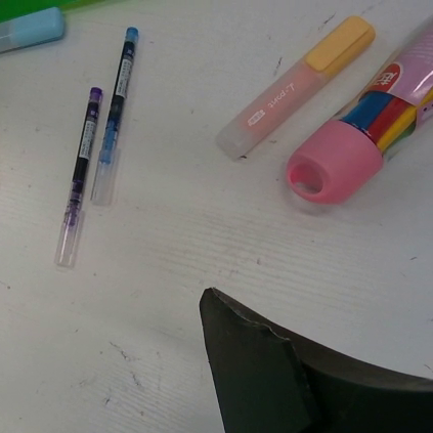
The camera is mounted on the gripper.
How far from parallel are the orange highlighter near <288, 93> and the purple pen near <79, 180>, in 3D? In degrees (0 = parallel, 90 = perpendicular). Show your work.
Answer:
Ends: right <368, 22>; left <223, 150>
Axis, left to right (right, down, forward): [0.76, -0.65, 0.06]
Other ends: upper <97, 88>; lower <63, 267>
Other axis, lower to upper: [0.15, -0.97, 0.16]
Result: 40°
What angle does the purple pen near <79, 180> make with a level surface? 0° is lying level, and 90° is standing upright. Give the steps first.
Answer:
Ends: lower <63, 267>; upper <97, 88>
Axis, upper to lower (right, down, forward): [-0.15, 0.97, -0.16]
Up: [-0.04, -0.22, -0.97]
Result: 3°
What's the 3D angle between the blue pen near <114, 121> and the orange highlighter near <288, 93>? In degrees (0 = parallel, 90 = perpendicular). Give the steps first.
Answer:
Ends: lower <97, 205>; upper <133, 27>
Axis, upper to lower (right, down, forward): [-0.16, 0.97, -0.19]
Other ends: right <368, 22>; left <223, 150>
Other axis, left to right: [0.76, -0.65, 0.06]
Result: 40°
